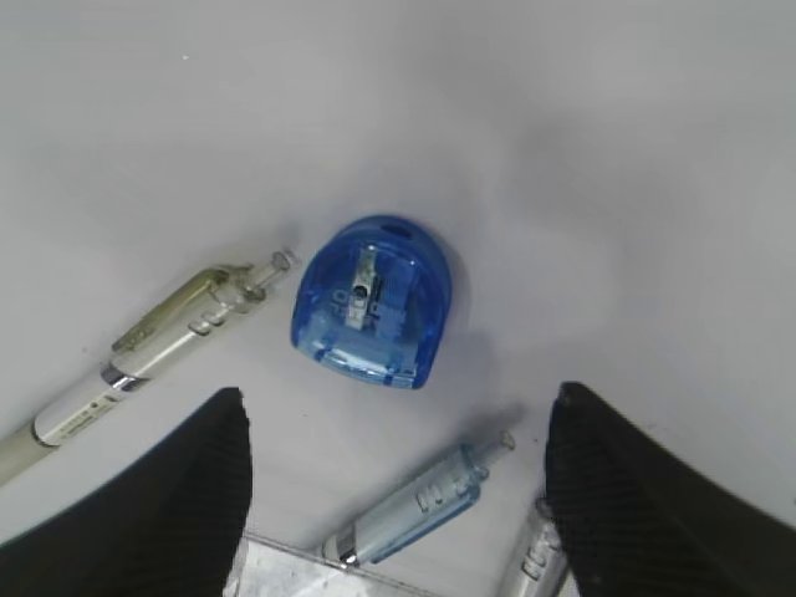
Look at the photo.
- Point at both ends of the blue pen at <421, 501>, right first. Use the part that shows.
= <511, 436> and <325, 571>
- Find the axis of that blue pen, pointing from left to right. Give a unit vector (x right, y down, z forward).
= (0.73, -0.62, -0.30)
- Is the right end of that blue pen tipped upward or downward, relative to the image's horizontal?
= Up
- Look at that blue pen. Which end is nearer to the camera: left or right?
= Right
